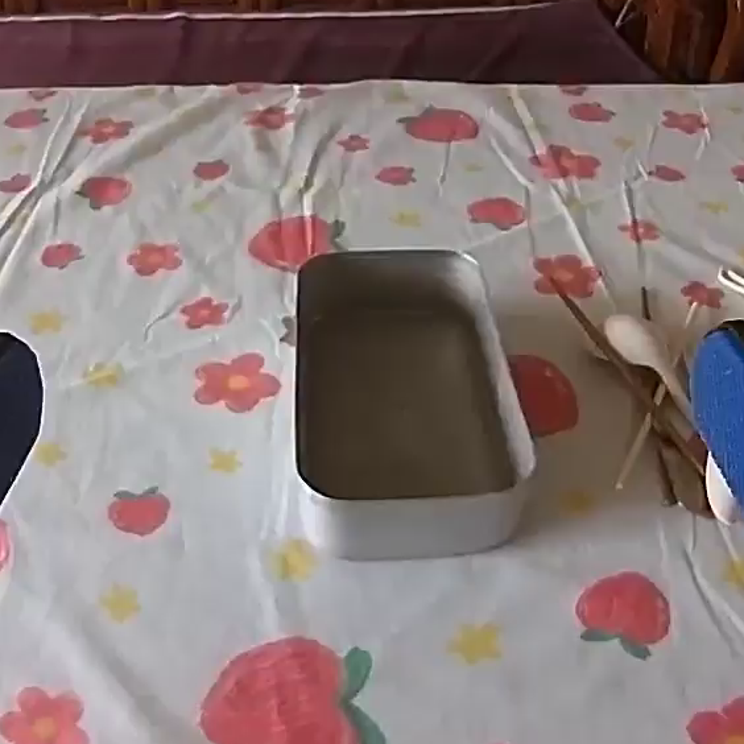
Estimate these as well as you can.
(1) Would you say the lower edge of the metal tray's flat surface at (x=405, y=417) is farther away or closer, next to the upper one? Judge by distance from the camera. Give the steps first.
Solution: Normal (right, down, forward): x=0.03, y=-0.71, z=-0.71
Result: closer
